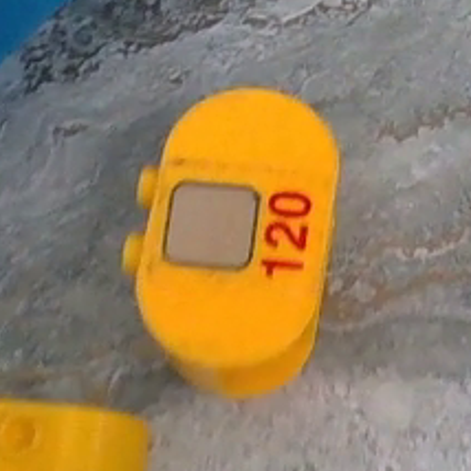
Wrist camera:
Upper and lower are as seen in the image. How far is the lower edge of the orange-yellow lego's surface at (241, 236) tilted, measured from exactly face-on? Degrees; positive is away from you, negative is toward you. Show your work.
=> Normal (right, down, forward): [-0.06, -0.36, -0.93]
Result: -21
